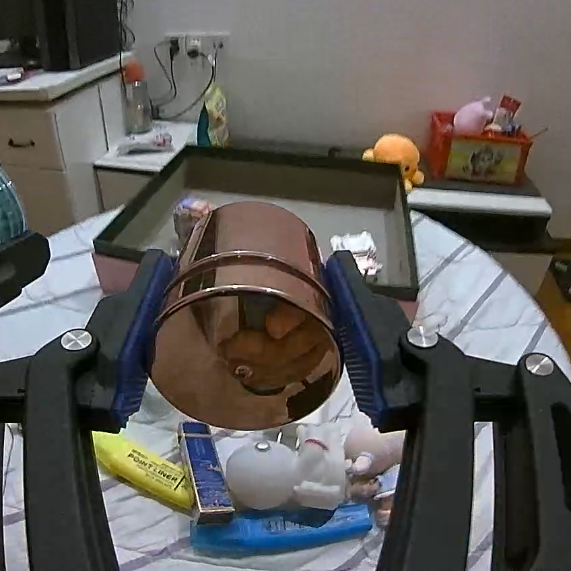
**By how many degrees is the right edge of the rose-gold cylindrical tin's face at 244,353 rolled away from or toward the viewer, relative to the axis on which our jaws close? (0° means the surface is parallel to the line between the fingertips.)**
1 degree toward the viewer

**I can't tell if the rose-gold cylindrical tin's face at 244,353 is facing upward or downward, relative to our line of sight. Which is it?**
downward

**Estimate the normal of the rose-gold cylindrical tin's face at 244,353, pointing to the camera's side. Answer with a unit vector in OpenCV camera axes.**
[0.07, 0.42, -0.91]

